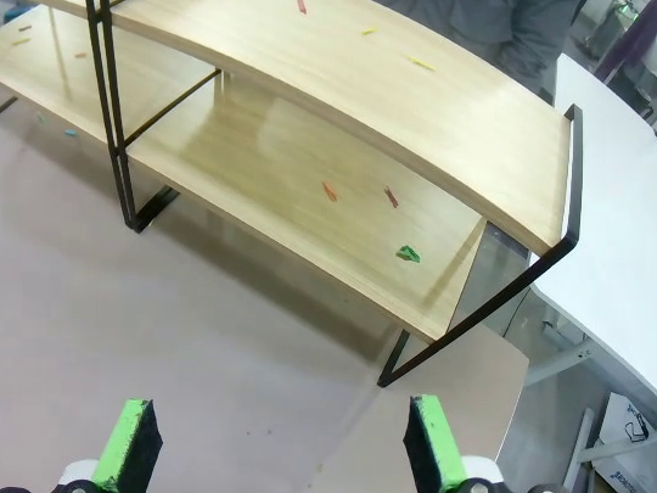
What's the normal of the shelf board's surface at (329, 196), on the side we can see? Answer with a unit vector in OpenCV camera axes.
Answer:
(0.26, -0.52, -0.81)
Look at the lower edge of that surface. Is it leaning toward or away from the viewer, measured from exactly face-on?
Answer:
toward the viewer
